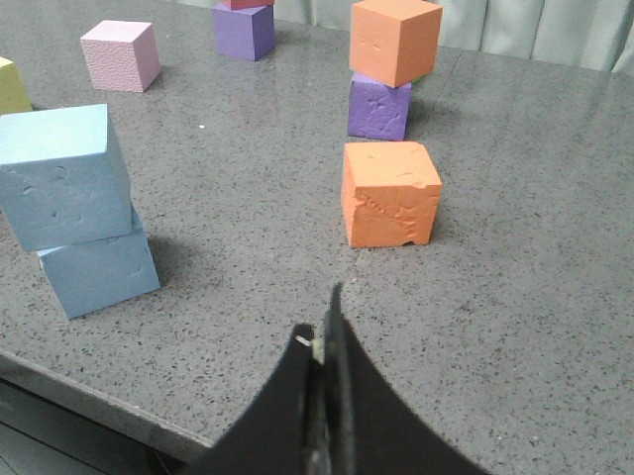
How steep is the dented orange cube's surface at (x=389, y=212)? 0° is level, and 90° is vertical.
89°
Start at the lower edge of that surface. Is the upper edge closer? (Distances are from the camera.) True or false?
true
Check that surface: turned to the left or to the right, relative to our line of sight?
to the right
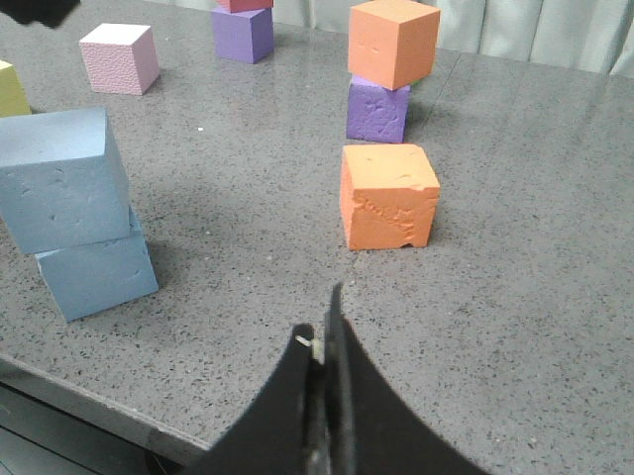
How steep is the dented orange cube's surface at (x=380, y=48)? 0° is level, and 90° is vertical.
90°
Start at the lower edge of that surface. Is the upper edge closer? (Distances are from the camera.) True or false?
true
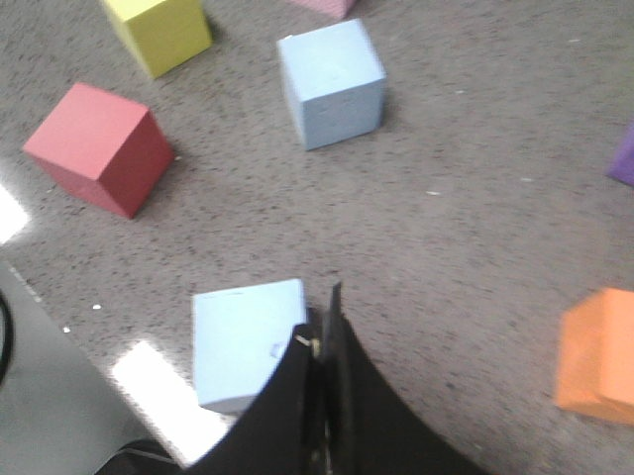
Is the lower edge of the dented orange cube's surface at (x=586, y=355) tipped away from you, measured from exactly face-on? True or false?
false
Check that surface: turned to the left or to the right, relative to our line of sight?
to the left
